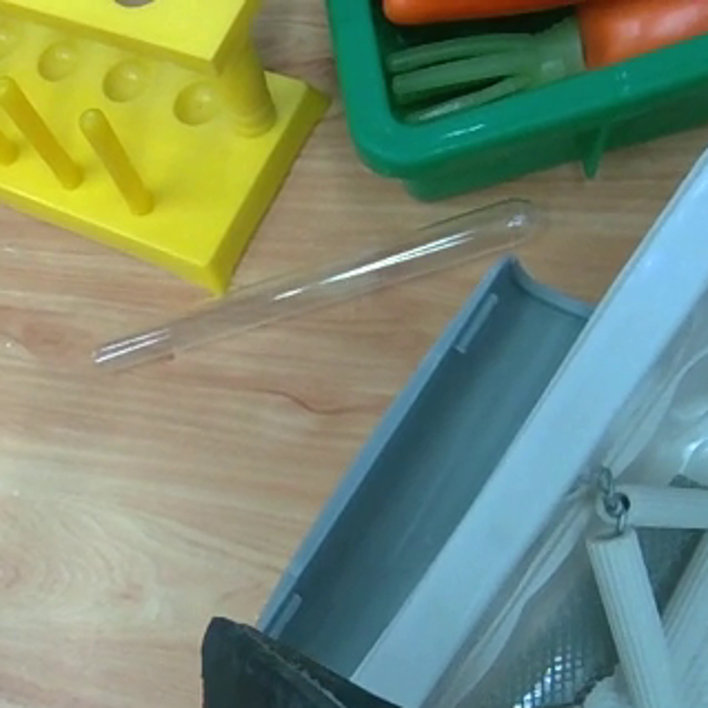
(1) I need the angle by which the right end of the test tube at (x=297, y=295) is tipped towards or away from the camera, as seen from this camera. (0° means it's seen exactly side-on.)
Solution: 1° away
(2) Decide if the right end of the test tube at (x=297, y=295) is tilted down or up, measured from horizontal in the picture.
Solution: up
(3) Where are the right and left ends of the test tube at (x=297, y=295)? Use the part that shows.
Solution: (x=537, y=215) and (x=94, y=362)
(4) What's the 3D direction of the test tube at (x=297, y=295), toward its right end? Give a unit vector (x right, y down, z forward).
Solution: [0.96, -0.28, 0.04]
